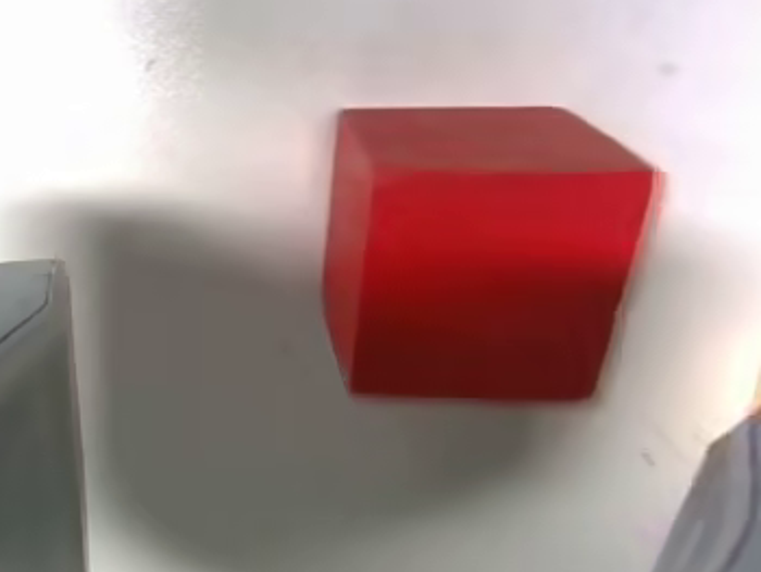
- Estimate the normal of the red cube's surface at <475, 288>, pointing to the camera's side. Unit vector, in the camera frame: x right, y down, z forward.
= (0.17, 0.38, -0.91)
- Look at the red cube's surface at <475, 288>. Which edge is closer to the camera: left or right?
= Left.
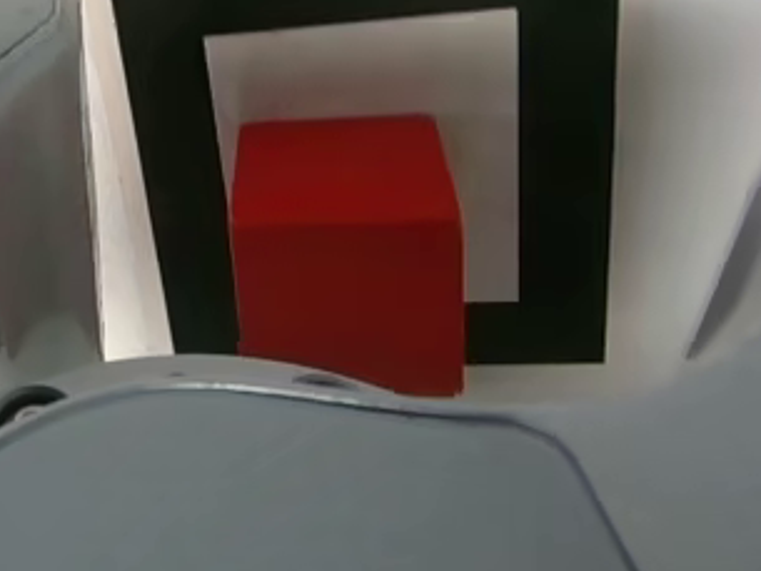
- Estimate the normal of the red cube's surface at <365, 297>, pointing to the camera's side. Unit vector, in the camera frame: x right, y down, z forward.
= (0.10, 0.53, -0.84)
